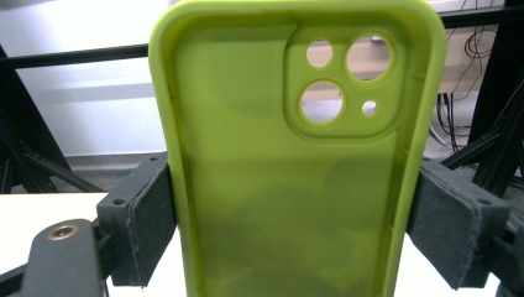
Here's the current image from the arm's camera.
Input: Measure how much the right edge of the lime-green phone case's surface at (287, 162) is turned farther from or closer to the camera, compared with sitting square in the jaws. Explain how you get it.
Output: Normal (right, down, forward): [0.00, 0.34, -0.94]
Line between the fingertips: [1.00, 0.01, 0.01]
Result: 0 degrees
